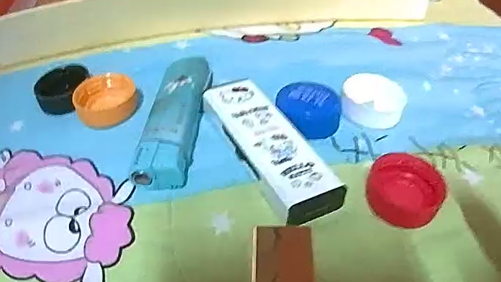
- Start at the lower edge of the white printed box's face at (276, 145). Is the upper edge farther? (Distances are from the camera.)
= Yes
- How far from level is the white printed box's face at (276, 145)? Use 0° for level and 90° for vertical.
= 1 degree
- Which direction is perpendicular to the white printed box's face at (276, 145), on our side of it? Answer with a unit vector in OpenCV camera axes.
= (0.01, -0.75, -0.66)
